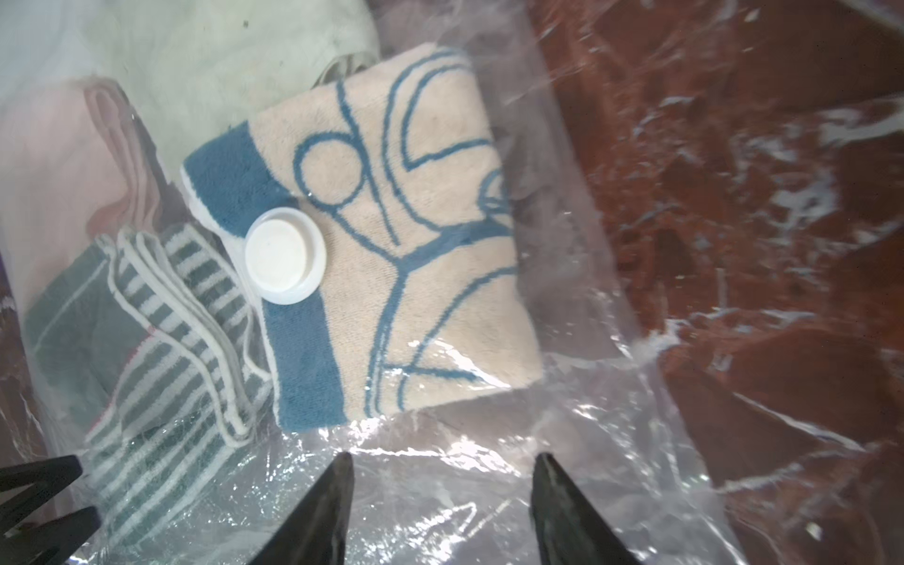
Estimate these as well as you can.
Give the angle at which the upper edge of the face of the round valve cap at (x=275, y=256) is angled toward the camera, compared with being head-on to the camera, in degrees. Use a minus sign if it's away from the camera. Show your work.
Normal (right, down, forward): [-0.12, 0.13, -0.98]
Result: 5
